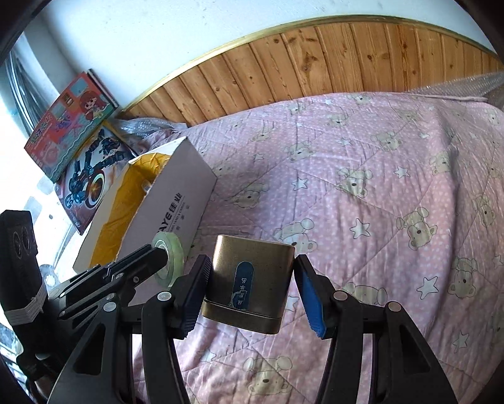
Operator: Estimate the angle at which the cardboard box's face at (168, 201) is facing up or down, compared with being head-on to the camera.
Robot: Up by 5°.
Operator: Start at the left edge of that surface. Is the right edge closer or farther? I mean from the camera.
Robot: Farther.
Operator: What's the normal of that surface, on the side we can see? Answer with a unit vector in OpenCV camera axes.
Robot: (0.90, -0.07, -0.43)
